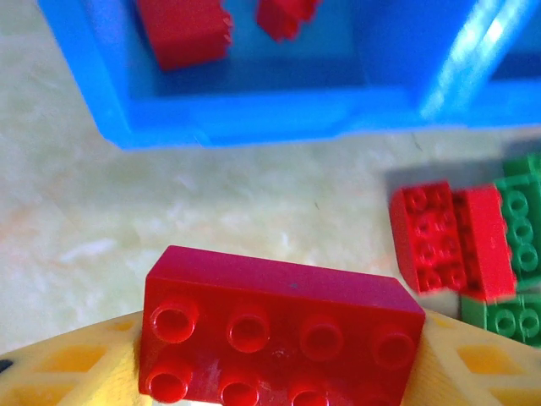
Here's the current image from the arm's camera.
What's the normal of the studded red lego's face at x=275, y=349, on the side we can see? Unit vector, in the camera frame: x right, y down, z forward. x=0.00, y=0.19, z=-0.98
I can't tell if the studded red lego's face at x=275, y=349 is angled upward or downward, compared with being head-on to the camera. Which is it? down
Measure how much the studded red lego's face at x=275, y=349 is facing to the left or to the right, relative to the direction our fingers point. right by 1°
